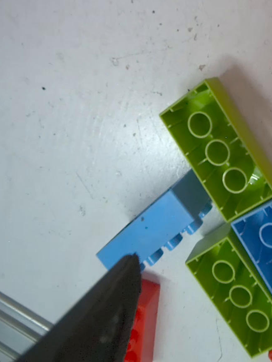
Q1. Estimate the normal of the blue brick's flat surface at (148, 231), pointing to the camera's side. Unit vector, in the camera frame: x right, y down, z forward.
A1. x=-0.52, y=0.37, z=-0.77

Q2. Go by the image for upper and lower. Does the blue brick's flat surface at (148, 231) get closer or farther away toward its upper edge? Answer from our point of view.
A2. closer

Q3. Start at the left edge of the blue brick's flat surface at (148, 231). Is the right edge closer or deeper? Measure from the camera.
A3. closer

